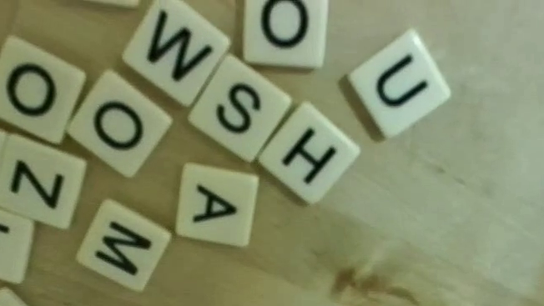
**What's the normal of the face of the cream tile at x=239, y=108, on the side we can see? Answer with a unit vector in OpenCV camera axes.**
[-0.02, 0.13, -0.99]

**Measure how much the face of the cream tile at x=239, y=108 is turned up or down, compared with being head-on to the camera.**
4 degrees down.

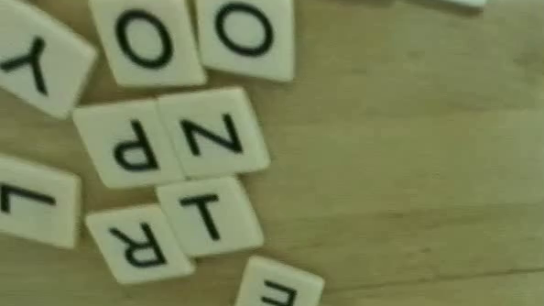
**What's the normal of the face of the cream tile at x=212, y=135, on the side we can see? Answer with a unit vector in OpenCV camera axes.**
[-0.31, 0.29, -0.91]

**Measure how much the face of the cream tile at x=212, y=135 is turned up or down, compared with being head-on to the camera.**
17 degrees down.

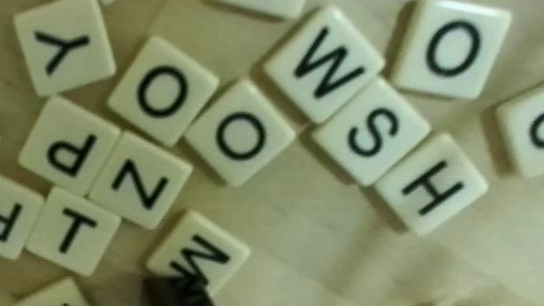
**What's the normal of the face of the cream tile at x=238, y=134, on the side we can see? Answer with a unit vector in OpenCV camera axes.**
[0.23, 0.25, -0.94]

